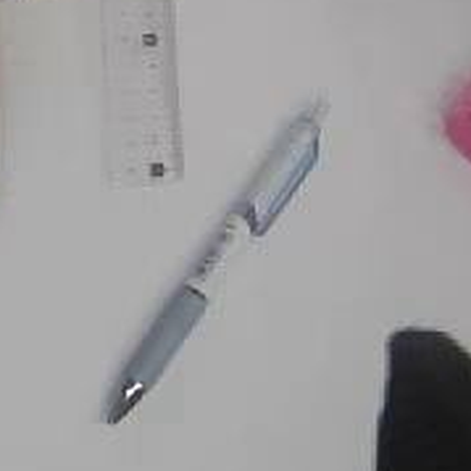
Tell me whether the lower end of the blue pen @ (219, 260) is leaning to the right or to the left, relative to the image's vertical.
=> left
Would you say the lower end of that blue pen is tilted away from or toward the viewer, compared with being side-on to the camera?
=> toward
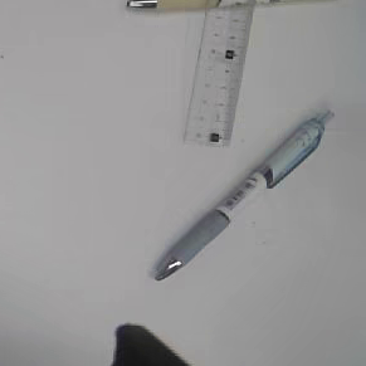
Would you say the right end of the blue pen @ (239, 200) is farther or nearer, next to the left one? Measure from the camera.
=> farther
